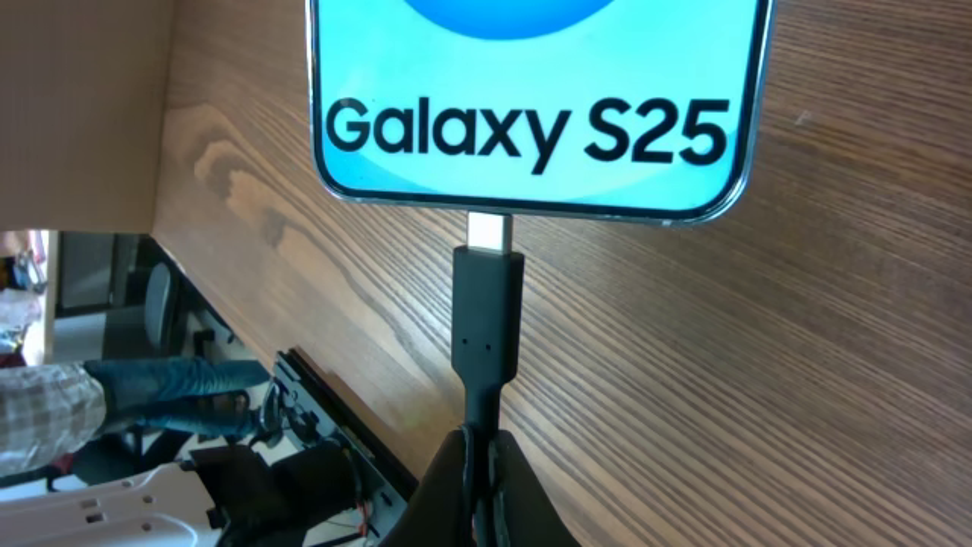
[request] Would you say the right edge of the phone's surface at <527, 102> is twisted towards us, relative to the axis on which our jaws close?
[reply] Yes
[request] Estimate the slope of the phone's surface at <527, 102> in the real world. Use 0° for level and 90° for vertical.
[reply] 19 deg
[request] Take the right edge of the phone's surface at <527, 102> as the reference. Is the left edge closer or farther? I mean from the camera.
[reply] Farther
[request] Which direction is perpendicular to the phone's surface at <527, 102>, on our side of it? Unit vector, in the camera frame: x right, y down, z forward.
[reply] [-0.32, 0.21, -0.92]
